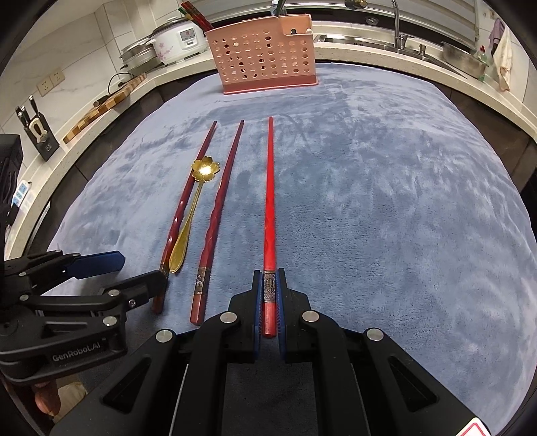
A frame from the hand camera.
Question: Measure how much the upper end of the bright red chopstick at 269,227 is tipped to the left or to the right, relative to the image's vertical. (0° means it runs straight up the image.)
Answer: 1 degree right

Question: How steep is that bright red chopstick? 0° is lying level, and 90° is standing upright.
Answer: 3 degrees

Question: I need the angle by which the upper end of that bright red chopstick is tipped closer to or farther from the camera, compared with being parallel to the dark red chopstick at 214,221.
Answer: 2 degrees farther

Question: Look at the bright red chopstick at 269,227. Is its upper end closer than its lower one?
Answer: nope

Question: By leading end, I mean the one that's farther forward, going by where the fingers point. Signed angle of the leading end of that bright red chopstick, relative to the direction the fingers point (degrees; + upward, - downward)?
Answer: 38

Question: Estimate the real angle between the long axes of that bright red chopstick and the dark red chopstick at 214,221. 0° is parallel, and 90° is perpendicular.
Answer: 3 degrees

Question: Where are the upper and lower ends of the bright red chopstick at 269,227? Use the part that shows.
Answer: 270,116 and 268,337

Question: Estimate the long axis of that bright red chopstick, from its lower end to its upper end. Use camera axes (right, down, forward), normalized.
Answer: (0.01, -0.78, 0.63)

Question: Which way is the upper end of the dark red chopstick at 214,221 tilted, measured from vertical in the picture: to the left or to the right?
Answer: right

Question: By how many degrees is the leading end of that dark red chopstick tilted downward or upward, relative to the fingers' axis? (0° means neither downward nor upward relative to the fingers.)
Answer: 41 degrees up

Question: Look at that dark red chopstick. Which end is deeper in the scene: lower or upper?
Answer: upper

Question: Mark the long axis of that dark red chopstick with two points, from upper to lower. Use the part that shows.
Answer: 242,120 and 196,325

